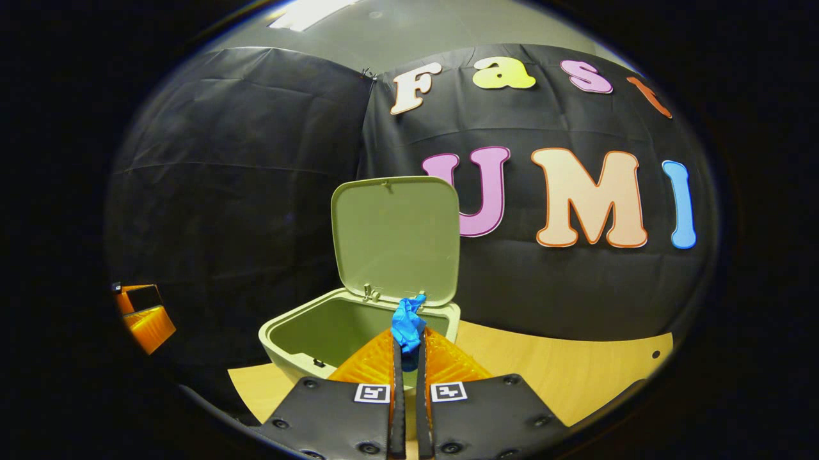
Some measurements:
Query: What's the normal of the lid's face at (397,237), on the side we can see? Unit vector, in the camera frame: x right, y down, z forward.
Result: x=-0.30, y=0.15, z=-0.94
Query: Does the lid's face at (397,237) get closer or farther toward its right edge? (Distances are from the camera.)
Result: Closer.
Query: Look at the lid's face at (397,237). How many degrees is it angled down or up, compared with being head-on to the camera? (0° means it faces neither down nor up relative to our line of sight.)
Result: 12 deg down.
